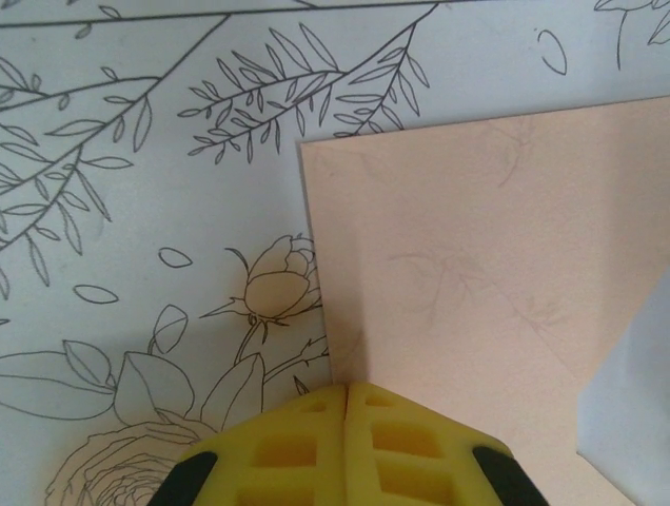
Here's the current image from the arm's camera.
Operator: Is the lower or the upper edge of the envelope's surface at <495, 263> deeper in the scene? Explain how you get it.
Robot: Normal (right, down, forward): [0.24, 0.22, -0.94]
Result: lower
